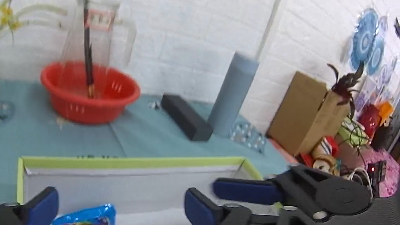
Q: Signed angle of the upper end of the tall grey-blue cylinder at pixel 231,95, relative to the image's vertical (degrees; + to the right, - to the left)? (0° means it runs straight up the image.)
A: 24
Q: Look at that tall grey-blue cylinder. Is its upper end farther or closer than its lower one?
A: closer
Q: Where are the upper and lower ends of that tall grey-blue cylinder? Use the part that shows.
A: 247,57 and 214,133
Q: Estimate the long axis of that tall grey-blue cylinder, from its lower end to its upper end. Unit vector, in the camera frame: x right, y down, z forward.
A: [0.37, -0.86, -0.36]
